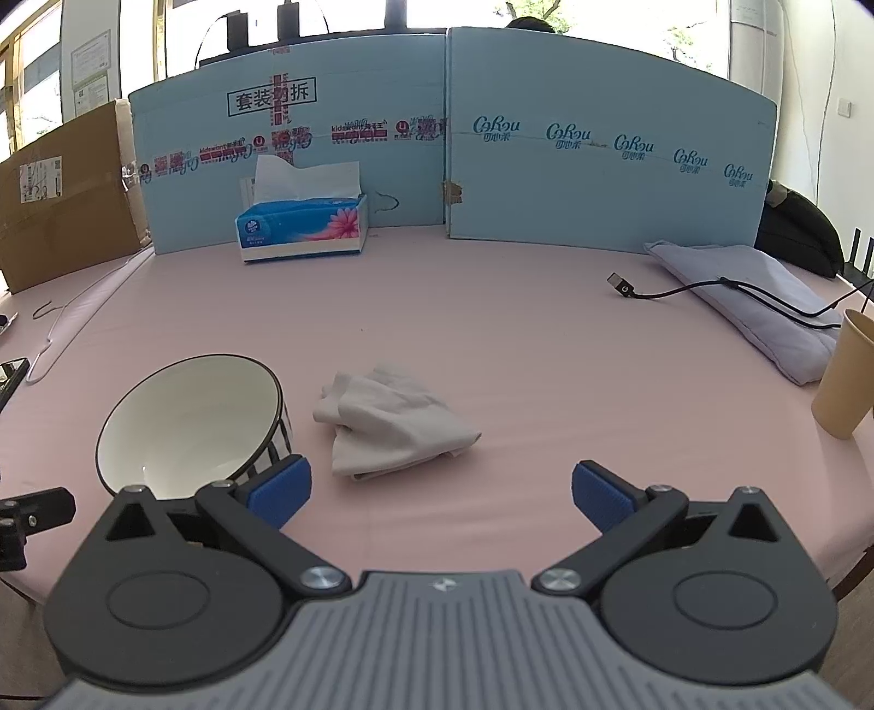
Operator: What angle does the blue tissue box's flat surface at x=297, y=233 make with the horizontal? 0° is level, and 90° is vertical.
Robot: 86 degrees
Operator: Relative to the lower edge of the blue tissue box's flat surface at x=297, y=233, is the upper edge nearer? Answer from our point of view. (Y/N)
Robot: Y
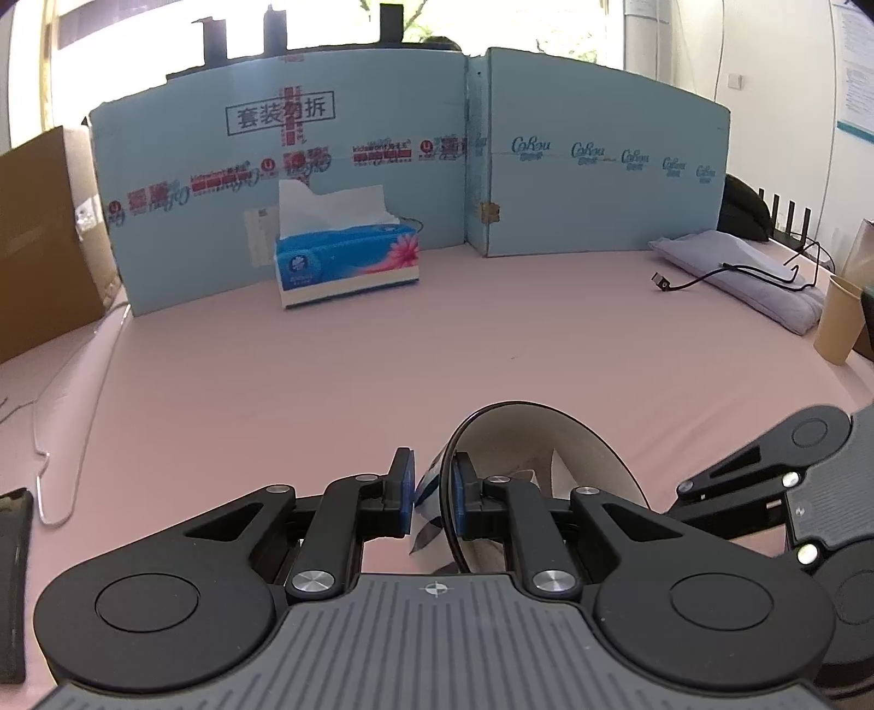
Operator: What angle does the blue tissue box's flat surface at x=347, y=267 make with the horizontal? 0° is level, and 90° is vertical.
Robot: 87 degrees
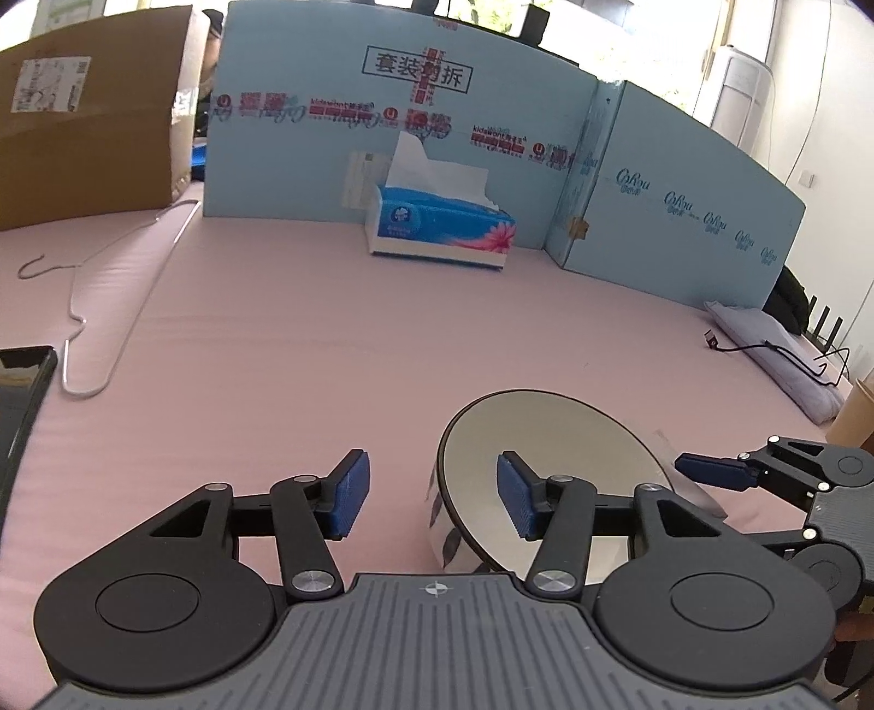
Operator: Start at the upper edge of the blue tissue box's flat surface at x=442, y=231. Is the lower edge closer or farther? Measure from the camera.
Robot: Farther
